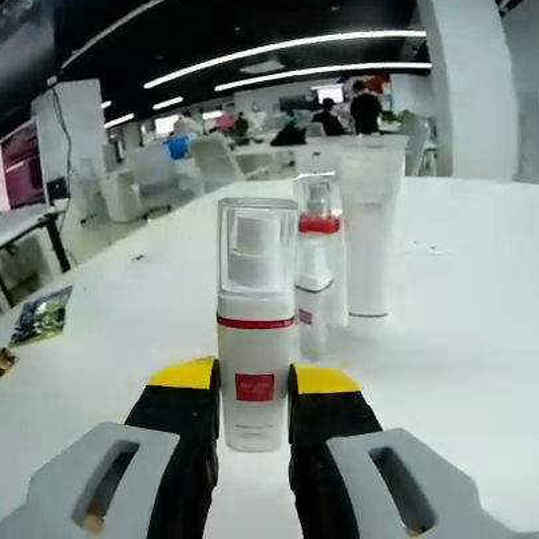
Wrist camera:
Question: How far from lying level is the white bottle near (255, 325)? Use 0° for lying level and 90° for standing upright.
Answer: 75°.

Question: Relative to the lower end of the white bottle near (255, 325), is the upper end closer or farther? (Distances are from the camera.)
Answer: Closer.

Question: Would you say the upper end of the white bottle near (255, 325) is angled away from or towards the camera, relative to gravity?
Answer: Away.

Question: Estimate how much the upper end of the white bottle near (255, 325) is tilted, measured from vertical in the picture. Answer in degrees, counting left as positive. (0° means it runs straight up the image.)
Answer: -1

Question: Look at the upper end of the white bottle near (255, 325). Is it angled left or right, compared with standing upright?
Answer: Right.

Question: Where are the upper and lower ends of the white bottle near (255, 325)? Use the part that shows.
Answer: (257, 198) and (253, 451)

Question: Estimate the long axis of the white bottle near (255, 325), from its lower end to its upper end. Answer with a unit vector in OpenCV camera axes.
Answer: x=0.02, y=-0.96, z=-0.27

